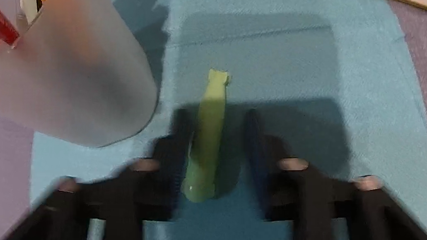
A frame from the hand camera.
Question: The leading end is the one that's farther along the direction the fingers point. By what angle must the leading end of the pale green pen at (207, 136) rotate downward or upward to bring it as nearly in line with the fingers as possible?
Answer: Turn it 45 degrees downward.

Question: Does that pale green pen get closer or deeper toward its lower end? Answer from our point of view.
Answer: Closer.

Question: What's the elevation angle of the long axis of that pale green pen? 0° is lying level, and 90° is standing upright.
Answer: 3 degrees.

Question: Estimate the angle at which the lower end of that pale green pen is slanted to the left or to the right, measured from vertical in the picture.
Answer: 10 degrees to the left.

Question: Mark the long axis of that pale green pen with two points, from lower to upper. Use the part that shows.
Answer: (195, 202) and (219, 69)

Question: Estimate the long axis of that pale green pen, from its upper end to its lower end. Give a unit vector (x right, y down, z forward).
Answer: x=-0.16, y=0.95, z=-0.25

